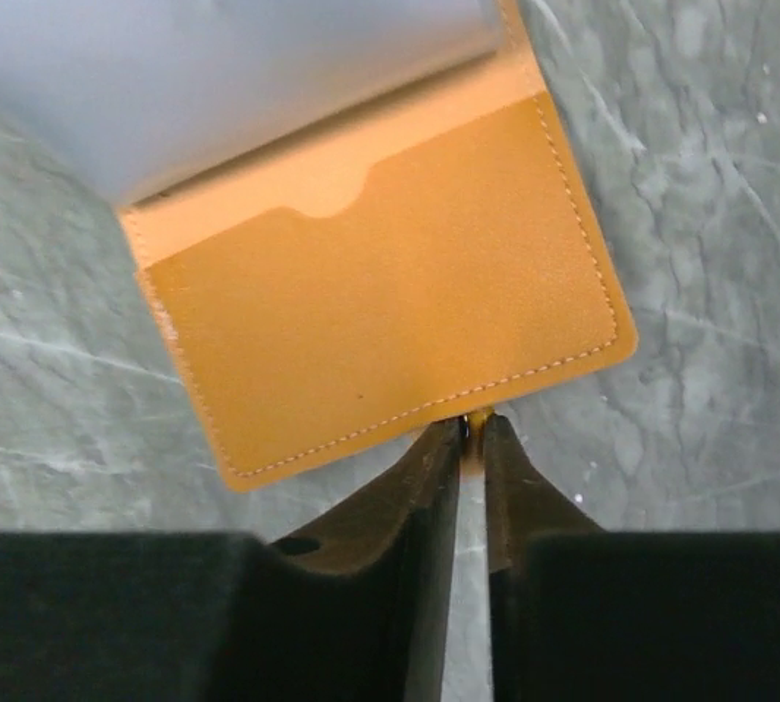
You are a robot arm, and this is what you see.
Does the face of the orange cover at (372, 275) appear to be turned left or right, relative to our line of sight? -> Left
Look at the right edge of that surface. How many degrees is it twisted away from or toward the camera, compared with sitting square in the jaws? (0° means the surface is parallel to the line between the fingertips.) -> Toward by 6°
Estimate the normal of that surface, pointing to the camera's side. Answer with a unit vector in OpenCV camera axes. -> (-0.27, 0.11, -0.96)
